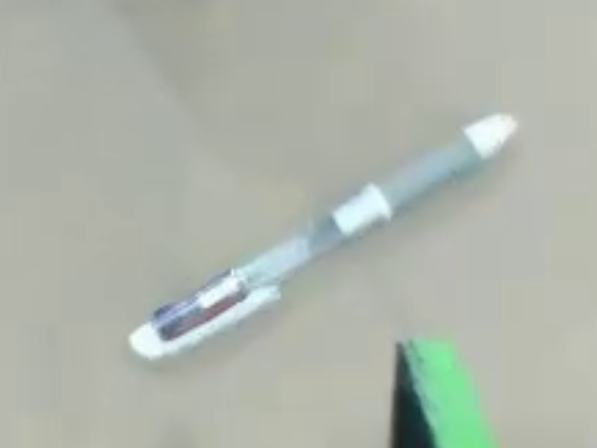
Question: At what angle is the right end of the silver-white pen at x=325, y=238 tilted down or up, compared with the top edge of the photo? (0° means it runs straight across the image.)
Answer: 32 degrees up

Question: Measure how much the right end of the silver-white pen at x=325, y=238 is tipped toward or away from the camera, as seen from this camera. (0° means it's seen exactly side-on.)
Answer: 5 degrees away

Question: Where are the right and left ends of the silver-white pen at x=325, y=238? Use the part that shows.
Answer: x=513, y=119 and x=135, y=352

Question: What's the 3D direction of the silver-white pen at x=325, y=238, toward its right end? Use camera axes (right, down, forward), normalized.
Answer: x=0.85, y=-0.52, z=0.06

